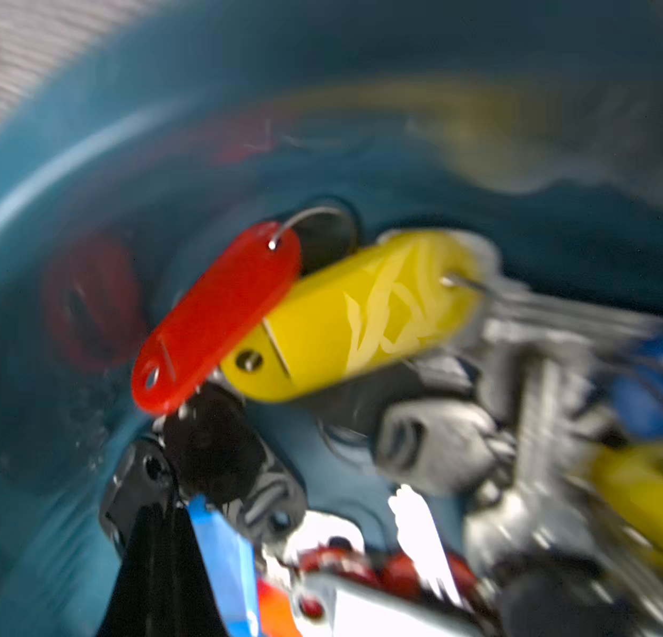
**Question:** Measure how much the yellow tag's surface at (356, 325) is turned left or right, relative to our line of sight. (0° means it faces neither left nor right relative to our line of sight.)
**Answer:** Right by 19 degrees

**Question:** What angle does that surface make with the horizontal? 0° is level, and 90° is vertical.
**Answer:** 16 degrees

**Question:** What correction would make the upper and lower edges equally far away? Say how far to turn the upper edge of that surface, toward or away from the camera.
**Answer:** Turn it away from the camera by 18 degrees

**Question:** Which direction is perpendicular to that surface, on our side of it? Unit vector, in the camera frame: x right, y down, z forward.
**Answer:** x=0.26, y=0.28, z=-0.92

